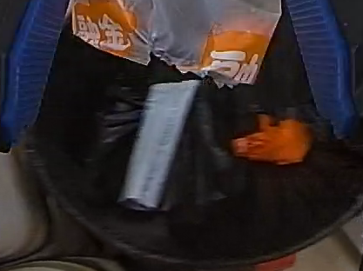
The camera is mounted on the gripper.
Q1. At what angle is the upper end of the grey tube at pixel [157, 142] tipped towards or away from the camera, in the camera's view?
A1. 21 deg away from the camera.

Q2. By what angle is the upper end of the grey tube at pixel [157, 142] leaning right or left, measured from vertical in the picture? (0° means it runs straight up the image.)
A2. 16 deg right.

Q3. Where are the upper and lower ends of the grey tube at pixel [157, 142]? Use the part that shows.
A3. [175, 74] and [137, 209]

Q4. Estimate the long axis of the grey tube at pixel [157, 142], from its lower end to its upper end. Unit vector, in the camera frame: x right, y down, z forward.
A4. x=0.21, y=-0.91, z=0.37

